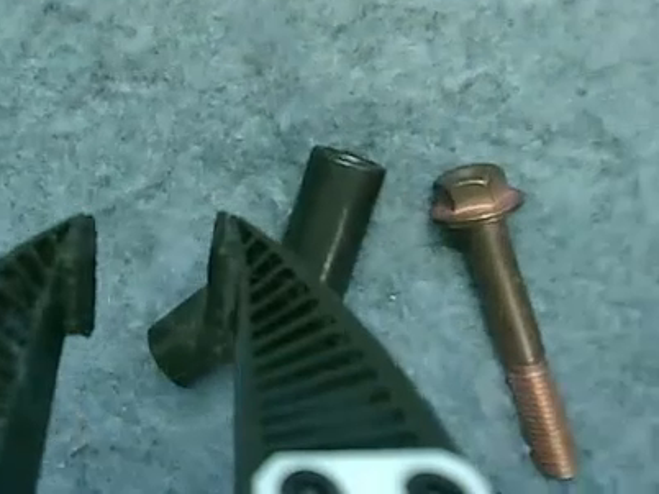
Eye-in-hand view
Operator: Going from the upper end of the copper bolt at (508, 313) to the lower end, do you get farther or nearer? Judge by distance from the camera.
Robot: farther
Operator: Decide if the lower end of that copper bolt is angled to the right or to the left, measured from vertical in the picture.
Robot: to the right
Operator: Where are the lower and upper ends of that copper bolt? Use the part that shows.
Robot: (560, 479) and (461, 167)
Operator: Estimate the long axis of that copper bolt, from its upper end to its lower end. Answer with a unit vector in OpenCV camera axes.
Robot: x=0.29, y=0.89, z=0.34
